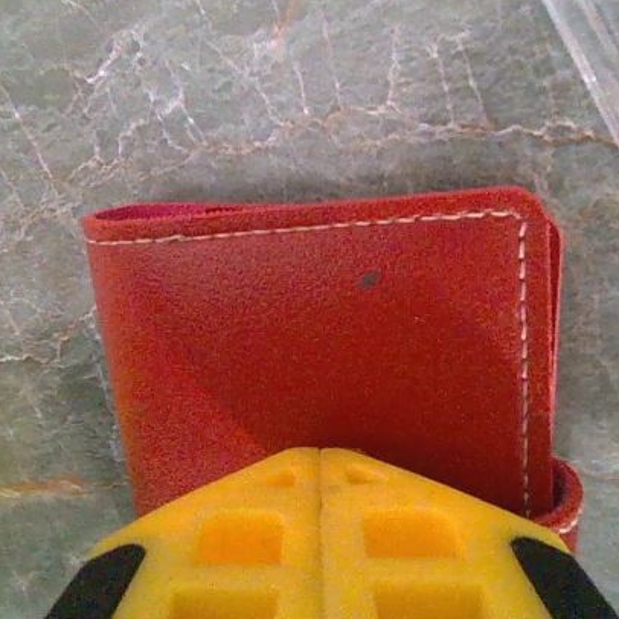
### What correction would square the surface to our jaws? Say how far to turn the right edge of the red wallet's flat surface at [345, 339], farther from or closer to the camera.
turn it farther from the camera by 12 degrees

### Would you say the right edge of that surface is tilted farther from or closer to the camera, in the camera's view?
closer to the camera

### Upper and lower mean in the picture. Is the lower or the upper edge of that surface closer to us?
the upper edge

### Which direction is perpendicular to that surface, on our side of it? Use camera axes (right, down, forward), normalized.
(-0.22, 0.33, -0.92)

